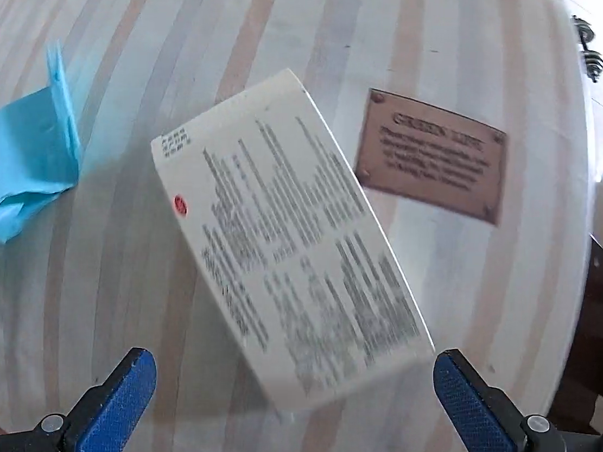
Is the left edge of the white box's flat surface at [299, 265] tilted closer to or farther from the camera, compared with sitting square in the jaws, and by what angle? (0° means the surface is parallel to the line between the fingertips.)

4 degrees farther

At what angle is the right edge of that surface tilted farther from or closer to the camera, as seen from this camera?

2 degrees closer

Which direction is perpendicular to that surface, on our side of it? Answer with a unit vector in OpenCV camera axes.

x=-0.04, y=-0.07, z=-1.00

